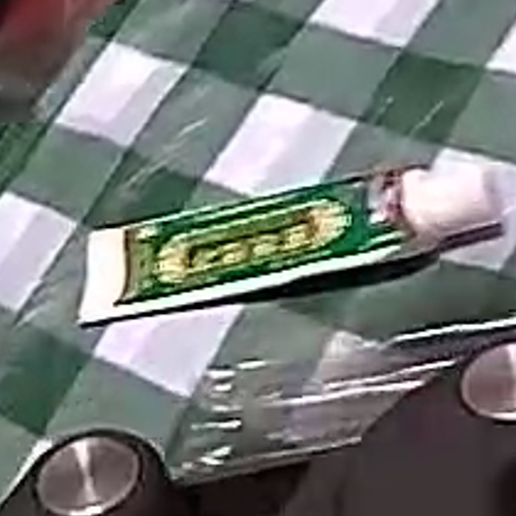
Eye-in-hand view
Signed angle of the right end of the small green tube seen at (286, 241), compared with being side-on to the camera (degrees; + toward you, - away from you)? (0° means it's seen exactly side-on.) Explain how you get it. Ends: right (503, 193); left (70, 284)
Axis, left to right (right, down, forward): x=0.87, y=-0.20, z=-0.45
Result: 26
